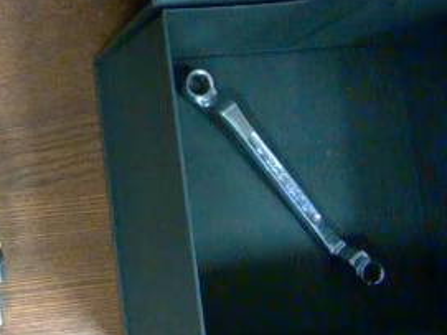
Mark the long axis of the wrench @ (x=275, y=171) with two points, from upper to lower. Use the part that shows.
(x=192, y=70) and (x=370, y=287)
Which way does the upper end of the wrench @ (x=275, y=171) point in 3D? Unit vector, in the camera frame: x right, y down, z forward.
x=-0.56, y=-0.79, z=-0.26
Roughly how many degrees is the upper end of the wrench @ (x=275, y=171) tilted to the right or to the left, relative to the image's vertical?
To the left by 39°
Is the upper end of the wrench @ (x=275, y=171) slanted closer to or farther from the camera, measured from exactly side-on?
Closer to the camera
